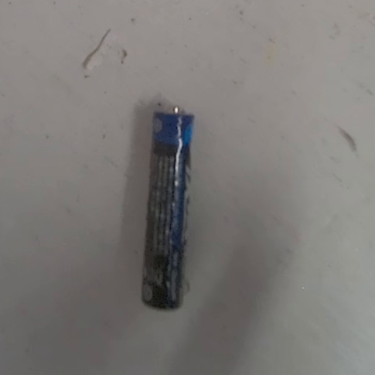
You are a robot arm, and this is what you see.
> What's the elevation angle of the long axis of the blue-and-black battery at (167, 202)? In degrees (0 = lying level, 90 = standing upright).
1 deg
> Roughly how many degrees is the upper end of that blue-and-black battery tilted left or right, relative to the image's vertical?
3 deg right
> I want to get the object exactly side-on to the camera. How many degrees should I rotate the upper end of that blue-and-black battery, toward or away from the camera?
turn it 12 deg away from the camera
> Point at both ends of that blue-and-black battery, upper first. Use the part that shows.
(173, 107) and (161, 308)
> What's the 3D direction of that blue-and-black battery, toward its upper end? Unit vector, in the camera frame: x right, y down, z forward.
[0.08, -0.98, -0.17]
